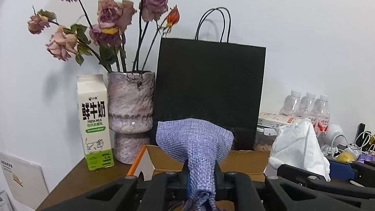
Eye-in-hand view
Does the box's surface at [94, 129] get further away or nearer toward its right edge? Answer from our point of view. further away
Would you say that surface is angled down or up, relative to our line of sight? down
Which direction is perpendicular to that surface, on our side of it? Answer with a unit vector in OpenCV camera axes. [0.59, 0.18, -0.79]
